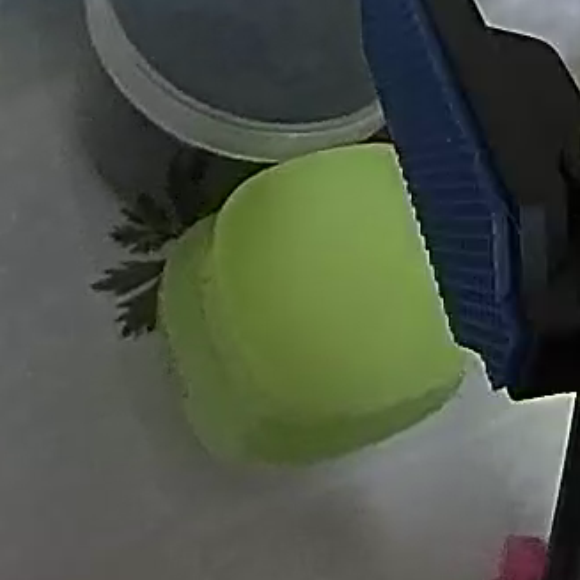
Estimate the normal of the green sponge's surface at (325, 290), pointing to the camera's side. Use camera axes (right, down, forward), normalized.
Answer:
x=0.25, y=-0.26, z=-0.93
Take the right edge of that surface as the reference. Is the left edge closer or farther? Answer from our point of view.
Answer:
Closer
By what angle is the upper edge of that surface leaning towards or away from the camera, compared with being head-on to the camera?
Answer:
Away by 16°
